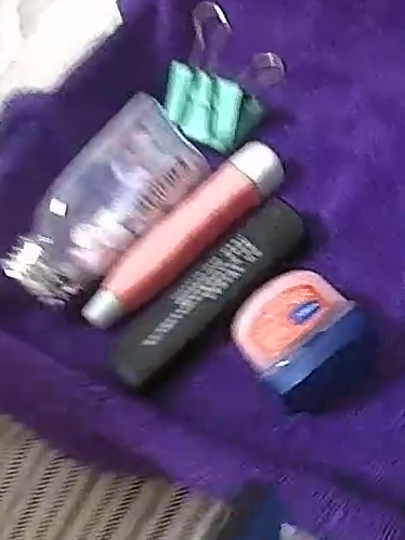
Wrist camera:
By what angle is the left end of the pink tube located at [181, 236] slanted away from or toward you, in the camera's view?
Toward me by 5°
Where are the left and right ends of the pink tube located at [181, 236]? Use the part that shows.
[91, 323] and [275, 154]
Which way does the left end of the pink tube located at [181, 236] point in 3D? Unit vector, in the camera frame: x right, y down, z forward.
[-0.74, 0.67, -0.07]
